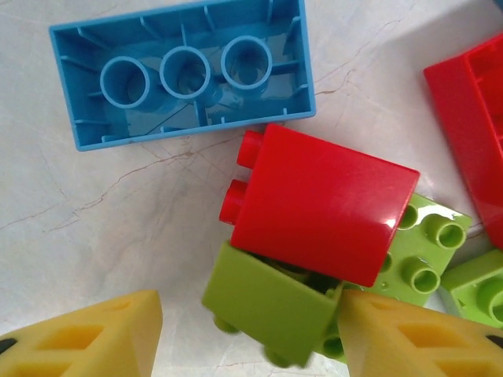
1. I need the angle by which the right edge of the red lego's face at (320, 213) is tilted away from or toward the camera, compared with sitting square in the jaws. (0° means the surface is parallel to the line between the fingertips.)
toward by 2 degrees
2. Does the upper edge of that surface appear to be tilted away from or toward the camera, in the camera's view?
toward
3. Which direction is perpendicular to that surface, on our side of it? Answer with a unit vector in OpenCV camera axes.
[-0.02, 0.18, -0.98]
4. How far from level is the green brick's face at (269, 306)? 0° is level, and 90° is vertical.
9 degrees
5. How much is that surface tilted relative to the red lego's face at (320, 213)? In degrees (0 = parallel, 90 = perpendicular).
9 degrees
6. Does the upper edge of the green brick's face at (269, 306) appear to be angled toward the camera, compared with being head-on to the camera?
yes
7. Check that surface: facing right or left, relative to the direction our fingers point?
left
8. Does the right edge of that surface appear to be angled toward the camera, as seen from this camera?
yes
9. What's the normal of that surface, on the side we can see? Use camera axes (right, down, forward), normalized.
[-0.17, 0.17, -0.97]
